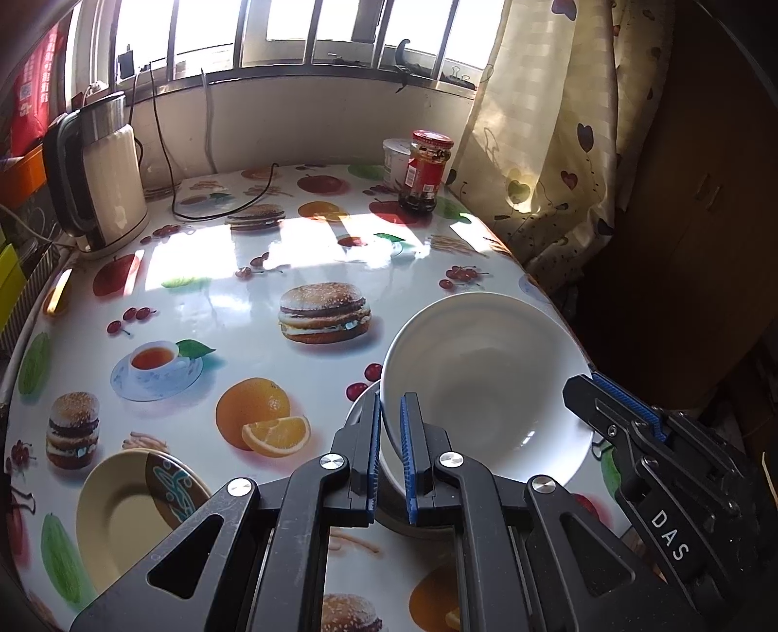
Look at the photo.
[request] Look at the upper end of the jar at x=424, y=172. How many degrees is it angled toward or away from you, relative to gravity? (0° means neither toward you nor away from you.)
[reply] 1° away
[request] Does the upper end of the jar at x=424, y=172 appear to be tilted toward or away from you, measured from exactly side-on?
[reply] Toward
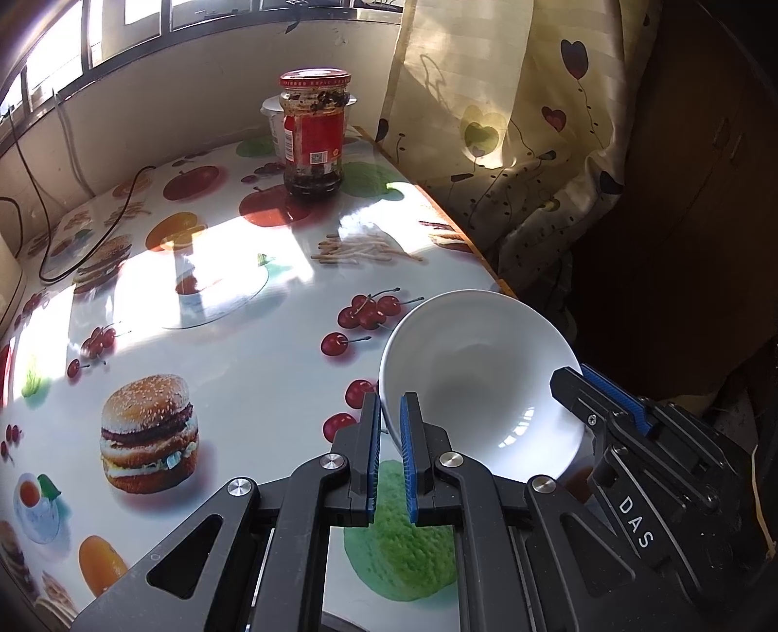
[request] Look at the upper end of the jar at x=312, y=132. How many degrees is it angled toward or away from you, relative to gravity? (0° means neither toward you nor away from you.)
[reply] 1° away
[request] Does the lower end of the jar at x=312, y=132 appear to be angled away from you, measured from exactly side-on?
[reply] Yep
